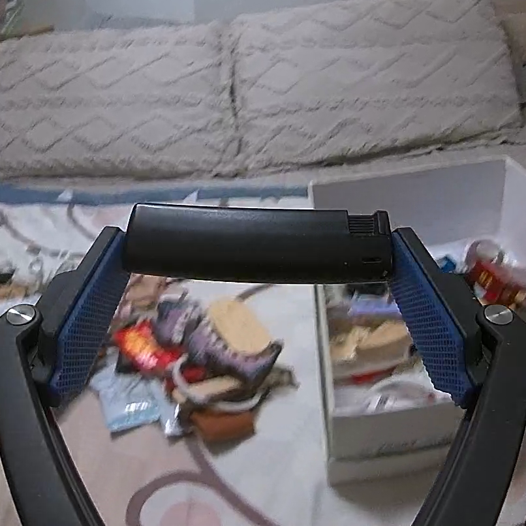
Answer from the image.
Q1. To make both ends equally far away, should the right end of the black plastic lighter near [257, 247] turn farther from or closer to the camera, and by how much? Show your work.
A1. Ends: right [393, 251]; left [123, 233]
Axis, left to right (right, down, forward): x=1.00, y=0.07, z=-0.06
Result: turn it 5° farther from the camera

